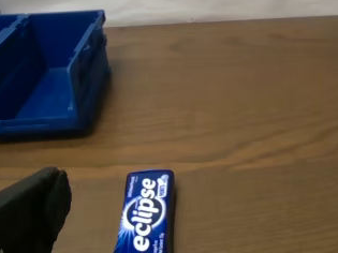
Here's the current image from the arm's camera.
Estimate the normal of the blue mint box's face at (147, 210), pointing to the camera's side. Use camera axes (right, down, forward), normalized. (-0.05, -0.76, -0.65)
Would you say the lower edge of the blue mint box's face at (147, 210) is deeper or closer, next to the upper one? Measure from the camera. Closer
